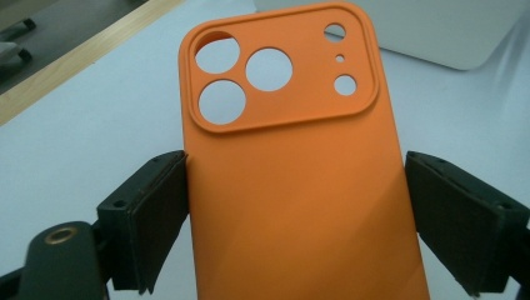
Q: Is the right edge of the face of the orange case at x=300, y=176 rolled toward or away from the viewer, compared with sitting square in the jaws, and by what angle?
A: 4° toward.
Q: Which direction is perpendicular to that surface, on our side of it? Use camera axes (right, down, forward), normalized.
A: (-0.06, -0.09, -0.99)
